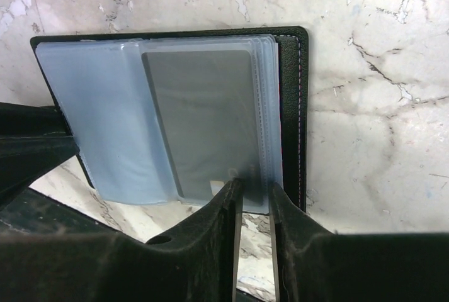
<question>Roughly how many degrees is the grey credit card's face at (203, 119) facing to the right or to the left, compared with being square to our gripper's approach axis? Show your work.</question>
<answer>Normal (right, down, forward): [-0.37, 0.45, -0.81]
Fingers: [0.09, -0.76, 0.64]
Result: 15° left.</answer>
